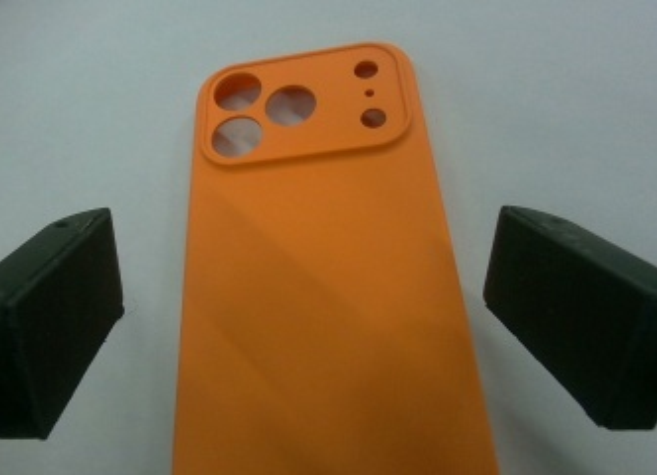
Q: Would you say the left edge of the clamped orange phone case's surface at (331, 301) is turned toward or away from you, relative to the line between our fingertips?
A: away
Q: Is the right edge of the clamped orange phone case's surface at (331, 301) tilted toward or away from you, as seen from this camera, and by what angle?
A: toward by 3 degrees
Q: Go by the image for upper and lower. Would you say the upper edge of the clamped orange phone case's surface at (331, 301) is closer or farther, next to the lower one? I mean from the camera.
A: farther
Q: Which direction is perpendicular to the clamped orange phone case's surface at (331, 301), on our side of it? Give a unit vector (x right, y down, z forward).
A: [-0.06, -0.40, -0.92]
